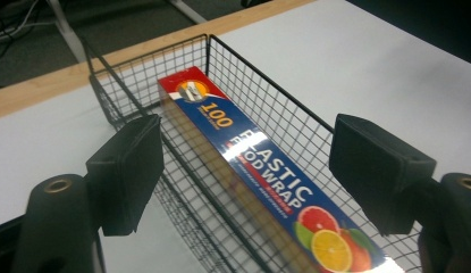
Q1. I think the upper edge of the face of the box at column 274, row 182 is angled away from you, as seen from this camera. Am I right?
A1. Yes

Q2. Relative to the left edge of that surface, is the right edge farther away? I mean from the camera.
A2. Yes

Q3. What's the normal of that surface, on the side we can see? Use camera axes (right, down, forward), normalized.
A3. [0.11, -0.59, -0.80]

